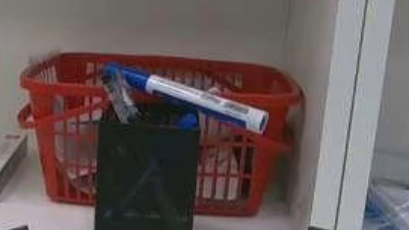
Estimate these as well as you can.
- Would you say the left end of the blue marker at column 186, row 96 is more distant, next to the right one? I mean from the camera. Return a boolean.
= True
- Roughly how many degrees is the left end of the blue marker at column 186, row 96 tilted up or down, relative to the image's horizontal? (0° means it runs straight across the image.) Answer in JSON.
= {"direction": "up", "degrees": 19}
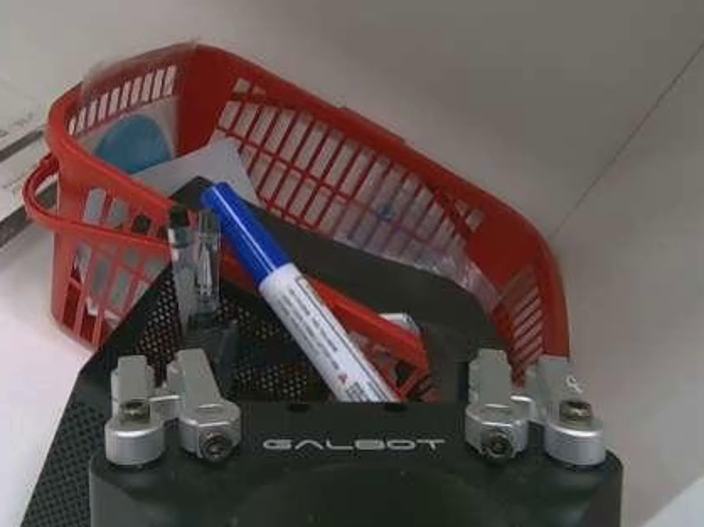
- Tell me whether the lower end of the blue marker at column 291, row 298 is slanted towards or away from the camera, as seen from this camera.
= Towards.
